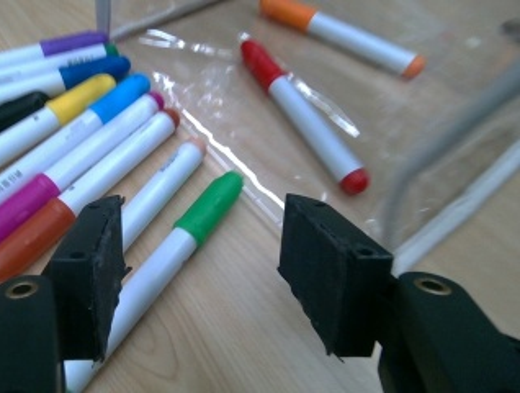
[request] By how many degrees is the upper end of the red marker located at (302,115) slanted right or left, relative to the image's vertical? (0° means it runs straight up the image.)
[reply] Left by 40 deg
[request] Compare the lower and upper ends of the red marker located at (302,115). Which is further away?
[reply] Upper
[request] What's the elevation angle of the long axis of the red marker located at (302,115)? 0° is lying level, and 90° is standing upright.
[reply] 0 deg
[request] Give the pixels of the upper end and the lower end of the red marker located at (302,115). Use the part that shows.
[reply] (242,43) and (363,190)
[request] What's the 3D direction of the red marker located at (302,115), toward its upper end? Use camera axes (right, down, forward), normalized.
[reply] (-0.49, -0.79, 0.38)
